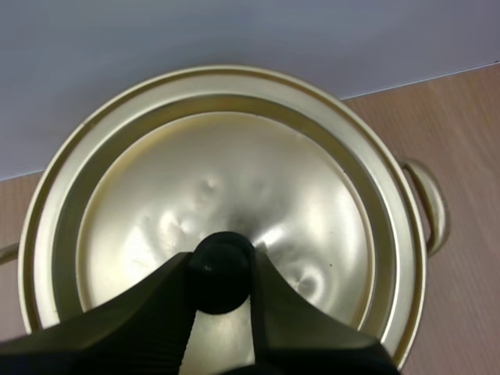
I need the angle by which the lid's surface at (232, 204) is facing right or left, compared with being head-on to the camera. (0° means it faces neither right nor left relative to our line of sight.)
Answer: left by 5°
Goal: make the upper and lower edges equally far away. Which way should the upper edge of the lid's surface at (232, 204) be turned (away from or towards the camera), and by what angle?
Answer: turn it towards the camera by 3°
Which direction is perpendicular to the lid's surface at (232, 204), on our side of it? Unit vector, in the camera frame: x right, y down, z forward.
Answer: x=-0.03, y=-0.11, z=-0.99
